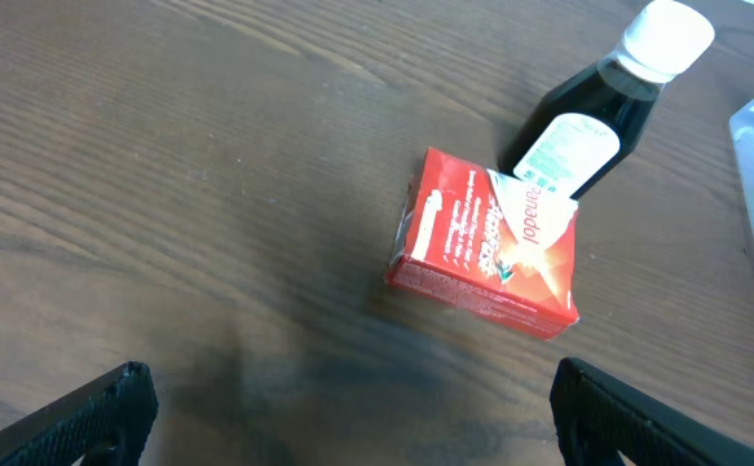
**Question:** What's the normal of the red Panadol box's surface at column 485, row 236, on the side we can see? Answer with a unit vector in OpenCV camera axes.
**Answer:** [0.23, -0.45, -0.86]

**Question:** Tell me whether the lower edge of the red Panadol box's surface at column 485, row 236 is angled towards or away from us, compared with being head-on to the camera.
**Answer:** towards

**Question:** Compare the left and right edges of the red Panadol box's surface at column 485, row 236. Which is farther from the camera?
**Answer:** right

